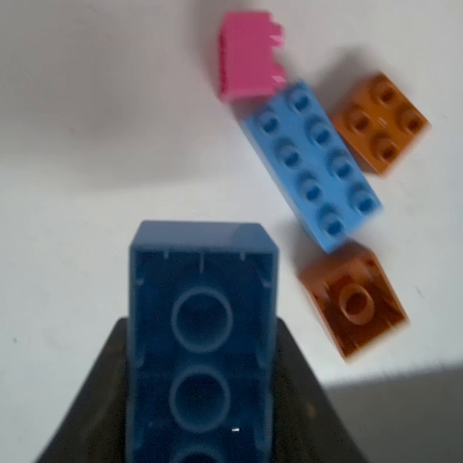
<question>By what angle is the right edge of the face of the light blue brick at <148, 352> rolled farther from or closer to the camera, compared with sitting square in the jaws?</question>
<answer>1 degree closer.</answer>
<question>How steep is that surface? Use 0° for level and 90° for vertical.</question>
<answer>5 degrees.</answer>
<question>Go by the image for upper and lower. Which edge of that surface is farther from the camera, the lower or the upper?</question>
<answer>Lower.</answer>
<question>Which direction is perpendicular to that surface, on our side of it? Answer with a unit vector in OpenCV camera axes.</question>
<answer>(0.08, 0.13, -0.99)</answer>
